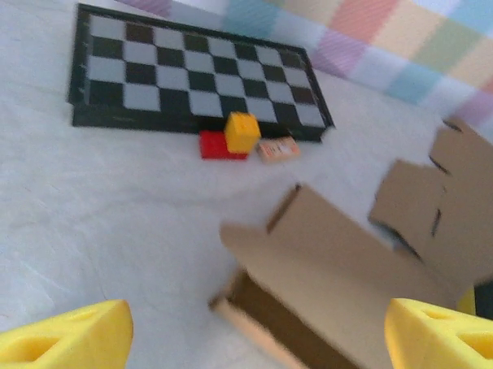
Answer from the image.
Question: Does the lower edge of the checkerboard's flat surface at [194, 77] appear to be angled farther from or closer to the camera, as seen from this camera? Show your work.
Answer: Normal (right, down, forward): [0.31, -0.50, -0.81]
Result: closer

